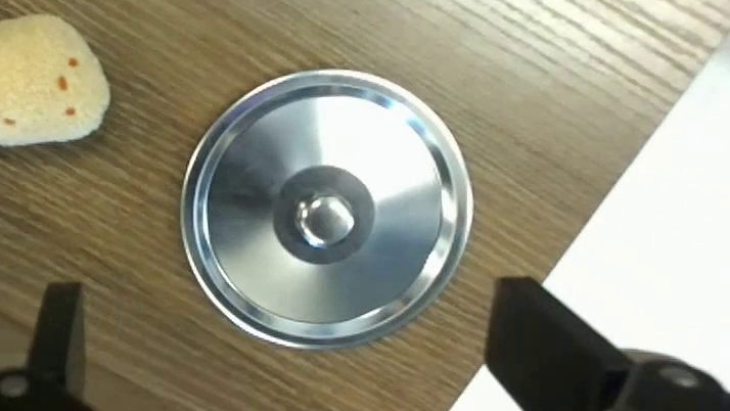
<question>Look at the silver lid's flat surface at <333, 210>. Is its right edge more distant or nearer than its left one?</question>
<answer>More distant</answer>
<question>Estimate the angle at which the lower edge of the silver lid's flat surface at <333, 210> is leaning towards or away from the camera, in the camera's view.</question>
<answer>Away from the camera by 9°</answer>
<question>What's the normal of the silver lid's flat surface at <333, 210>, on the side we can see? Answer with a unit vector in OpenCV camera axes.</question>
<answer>[0.22, 0.15, -0.96]</answer>
